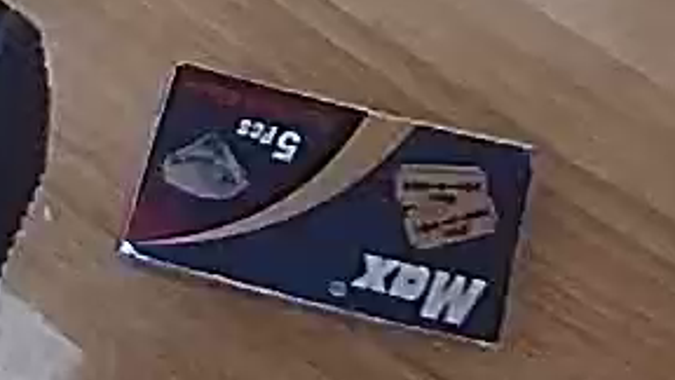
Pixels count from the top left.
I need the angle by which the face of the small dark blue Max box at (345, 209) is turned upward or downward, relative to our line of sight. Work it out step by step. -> Normal (right, down, forward): (0.03, -0.25, -0.97)
Result: Upward by 14°
